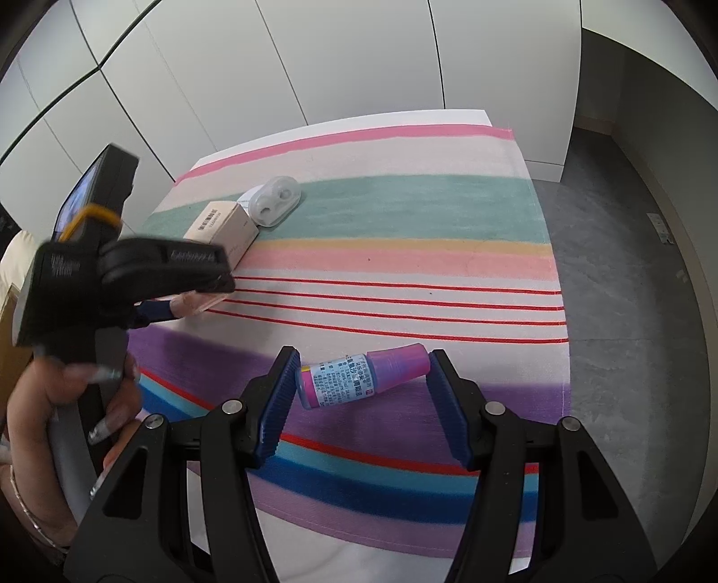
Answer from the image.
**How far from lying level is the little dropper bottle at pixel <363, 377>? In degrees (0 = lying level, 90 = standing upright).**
21 deg

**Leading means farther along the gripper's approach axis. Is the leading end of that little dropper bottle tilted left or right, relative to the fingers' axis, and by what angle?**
71 deg right

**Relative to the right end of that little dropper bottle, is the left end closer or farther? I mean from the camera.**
Closer

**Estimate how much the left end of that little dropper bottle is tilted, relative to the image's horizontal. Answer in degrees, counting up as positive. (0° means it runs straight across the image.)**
-16

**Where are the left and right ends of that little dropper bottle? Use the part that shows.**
<297, 394> and <428, 356>

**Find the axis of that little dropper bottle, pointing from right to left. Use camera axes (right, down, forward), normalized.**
[-0.94, 0.20, -0.27]

